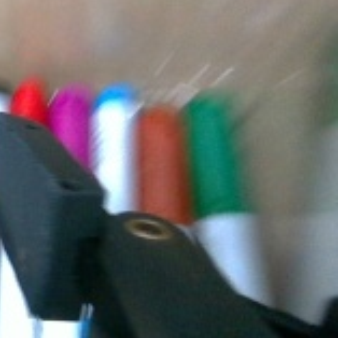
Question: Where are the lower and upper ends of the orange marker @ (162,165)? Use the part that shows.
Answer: (165,224) and (159,107)

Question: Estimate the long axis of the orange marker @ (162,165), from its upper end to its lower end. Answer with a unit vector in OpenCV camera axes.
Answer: x=0.03, y=0.95, z=-0.30

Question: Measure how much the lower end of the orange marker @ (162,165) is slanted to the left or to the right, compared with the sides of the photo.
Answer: Right by 3°.

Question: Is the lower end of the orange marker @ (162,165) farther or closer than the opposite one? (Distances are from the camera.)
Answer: Closer.

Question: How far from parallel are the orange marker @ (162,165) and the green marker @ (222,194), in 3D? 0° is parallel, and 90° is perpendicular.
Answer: 6°.

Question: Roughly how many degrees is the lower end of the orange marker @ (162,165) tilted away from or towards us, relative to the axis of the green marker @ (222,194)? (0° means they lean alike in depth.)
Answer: Towards by 3°.

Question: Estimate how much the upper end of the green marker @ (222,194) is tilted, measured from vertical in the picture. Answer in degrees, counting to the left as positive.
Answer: 12

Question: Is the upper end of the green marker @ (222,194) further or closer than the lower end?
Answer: Further.

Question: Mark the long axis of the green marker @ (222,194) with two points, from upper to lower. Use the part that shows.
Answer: (201,94) and (244,302)

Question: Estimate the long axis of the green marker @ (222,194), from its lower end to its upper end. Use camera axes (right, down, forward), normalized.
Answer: x=-0.12, y=-0.96, z=0.25

